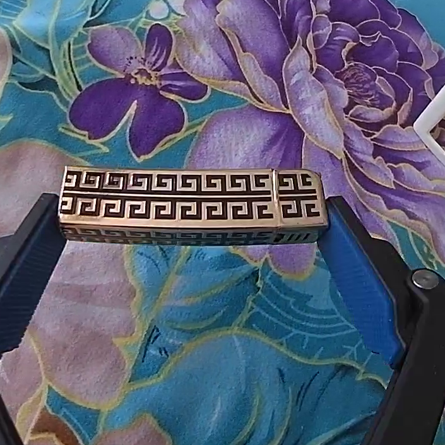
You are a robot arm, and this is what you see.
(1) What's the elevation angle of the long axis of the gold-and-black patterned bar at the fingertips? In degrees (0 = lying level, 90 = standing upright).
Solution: 6°
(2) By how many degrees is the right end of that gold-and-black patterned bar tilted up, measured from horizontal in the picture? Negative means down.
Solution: 0
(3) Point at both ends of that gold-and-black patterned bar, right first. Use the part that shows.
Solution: (326,203) and (59,205)
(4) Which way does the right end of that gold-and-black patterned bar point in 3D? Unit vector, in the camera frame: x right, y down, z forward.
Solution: [1.00, -0.02, 0.09]
